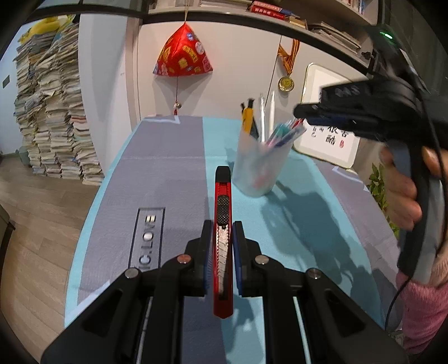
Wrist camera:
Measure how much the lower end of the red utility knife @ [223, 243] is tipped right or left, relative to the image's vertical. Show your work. Ends: lower [223, 318]; upper [222, 166]
Result: 0°
